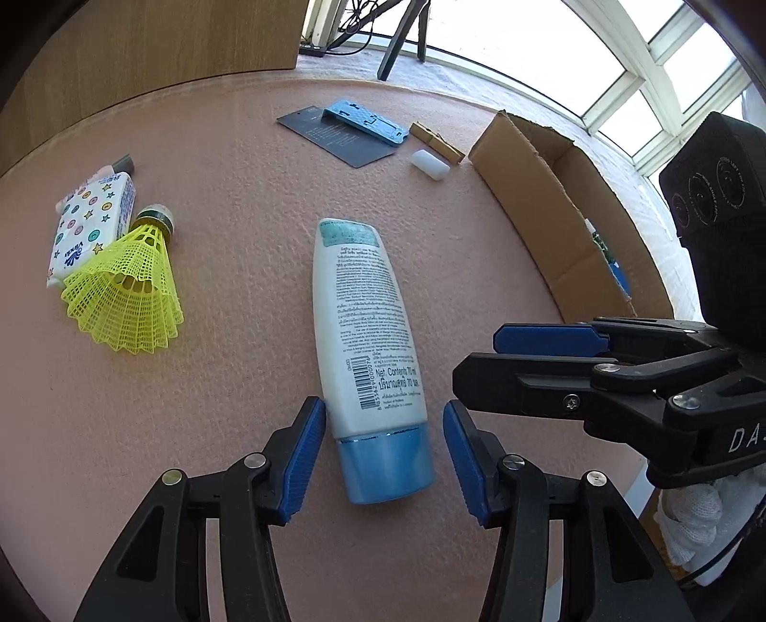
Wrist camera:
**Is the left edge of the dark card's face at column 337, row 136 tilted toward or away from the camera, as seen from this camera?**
toward the camera

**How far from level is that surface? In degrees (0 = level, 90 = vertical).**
1°

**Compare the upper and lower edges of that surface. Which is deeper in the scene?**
the upper edge

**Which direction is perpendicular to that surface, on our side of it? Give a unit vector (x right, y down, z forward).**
[0.31, -0.38, -0.87]

